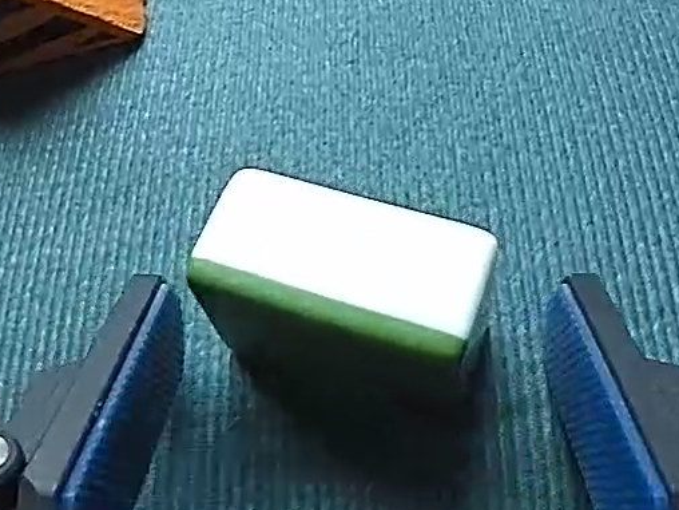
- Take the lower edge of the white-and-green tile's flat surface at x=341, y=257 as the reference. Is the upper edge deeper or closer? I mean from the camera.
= Deeper.
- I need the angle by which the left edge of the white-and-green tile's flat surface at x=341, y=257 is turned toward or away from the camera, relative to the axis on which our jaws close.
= Away from the camera by 3 deg.
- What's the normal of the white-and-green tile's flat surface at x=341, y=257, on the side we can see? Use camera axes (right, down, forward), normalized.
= [-0.09, -0.44, -0.89]
